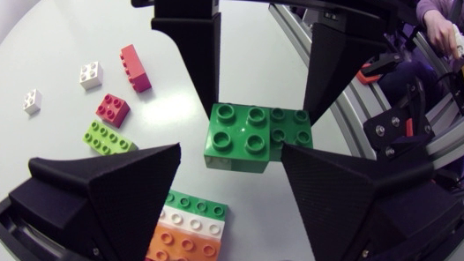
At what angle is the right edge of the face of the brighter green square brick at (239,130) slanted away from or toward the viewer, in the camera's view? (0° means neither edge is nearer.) Away by 6 degrees.
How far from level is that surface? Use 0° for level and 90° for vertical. 5 degrees.
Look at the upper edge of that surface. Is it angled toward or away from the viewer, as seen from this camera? Away.
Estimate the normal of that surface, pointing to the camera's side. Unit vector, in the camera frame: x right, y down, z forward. x=0.05, y=-0.46, z=-0.89
